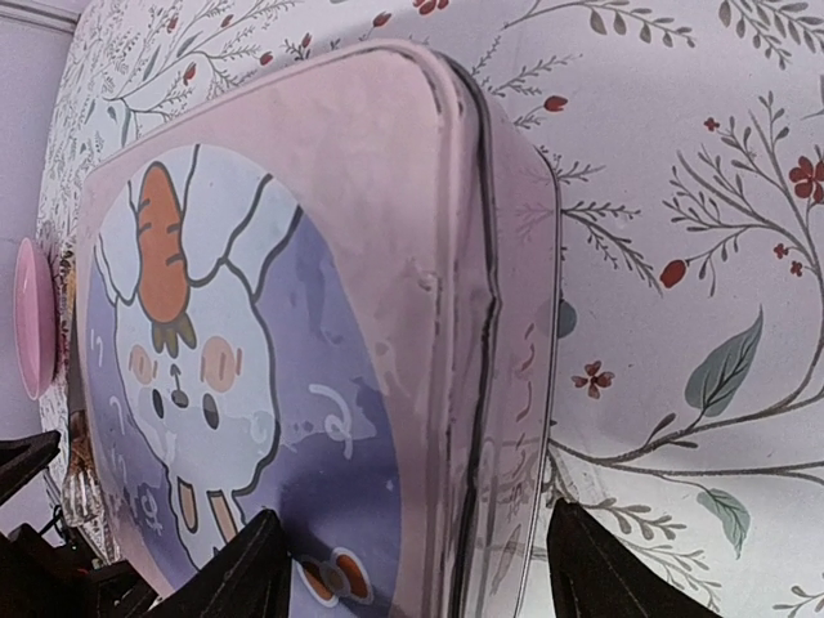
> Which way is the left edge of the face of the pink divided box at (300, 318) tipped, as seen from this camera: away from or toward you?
away
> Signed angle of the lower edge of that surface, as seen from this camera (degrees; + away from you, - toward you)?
7
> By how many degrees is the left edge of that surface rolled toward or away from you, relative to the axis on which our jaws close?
30 deg away
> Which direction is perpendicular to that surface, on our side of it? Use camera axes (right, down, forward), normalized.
x=-0.51, y=0.07, z=-0.86
